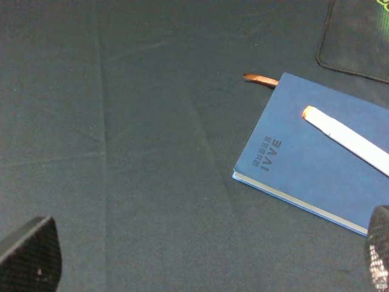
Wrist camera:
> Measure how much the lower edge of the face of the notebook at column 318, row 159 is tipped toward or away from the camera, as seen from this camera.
Toward by 31 degrees
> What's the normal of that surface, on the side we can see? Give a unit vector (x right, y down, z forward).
(0.00, -0.52, -0.85)
